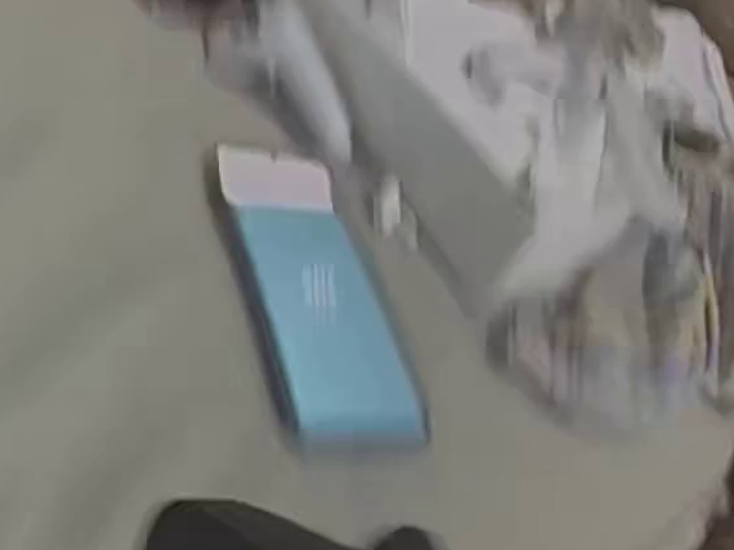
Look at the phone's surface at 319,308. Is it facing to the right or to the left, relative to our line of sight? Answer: To the right
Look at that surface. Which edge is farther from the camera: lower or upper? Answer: The upper edge
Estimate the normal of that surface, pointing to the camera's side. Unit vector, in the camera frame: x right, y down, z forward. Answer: x=0.51, y=-0.68, z=-0.53
